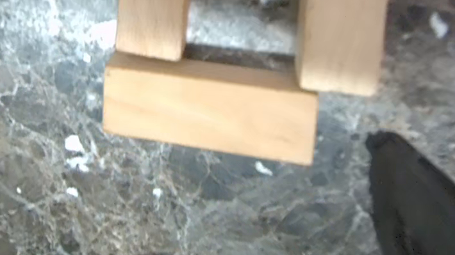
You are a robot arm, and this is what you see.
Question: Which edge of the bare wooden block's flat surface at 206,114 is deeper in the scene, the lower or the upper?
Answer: the lower edge

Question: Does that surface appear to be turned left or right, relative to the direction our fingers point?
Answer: left

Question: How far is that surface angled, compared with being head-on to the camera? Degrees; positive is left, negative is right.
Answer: 4

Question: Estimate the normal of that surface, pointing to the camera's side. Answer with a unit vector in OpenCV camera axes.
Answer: [-0.03, 0.49, -0.87]

